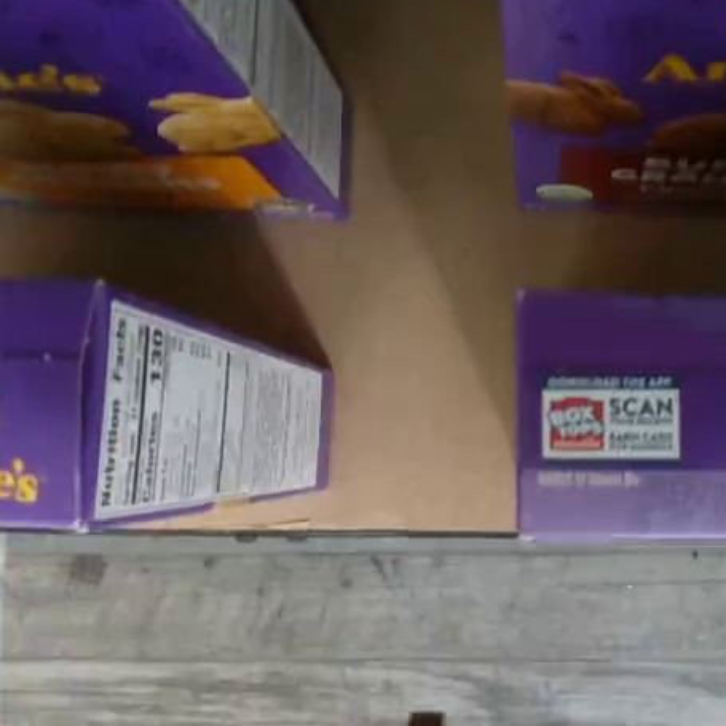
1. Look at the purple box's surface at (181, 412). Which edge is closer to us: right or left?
The left edge
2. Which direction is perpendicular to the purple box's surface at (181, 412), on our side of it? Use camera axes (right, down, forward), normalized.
(0.98, 0.04, -0.19)
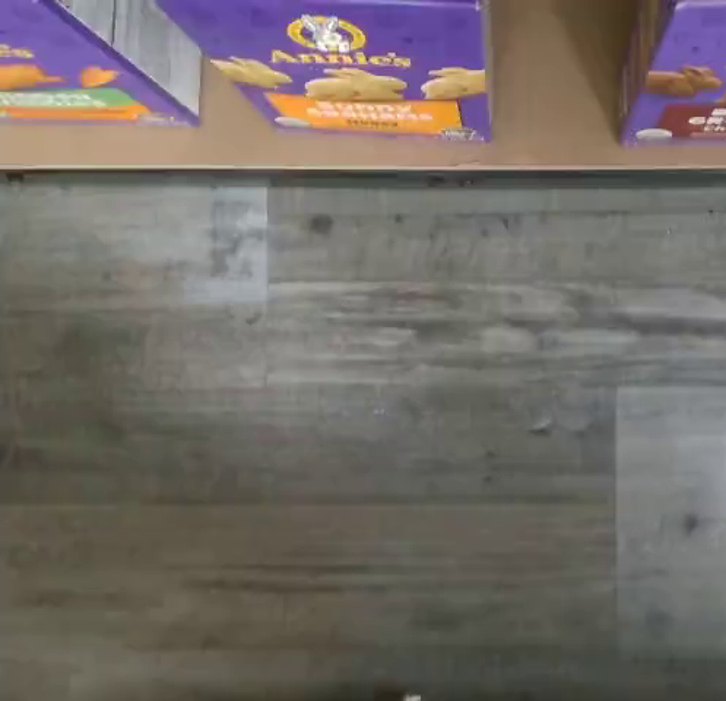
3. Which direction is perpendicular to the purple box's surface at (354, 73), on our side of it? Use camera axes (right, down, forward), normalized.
(-0.04, 1.00, -0.04)
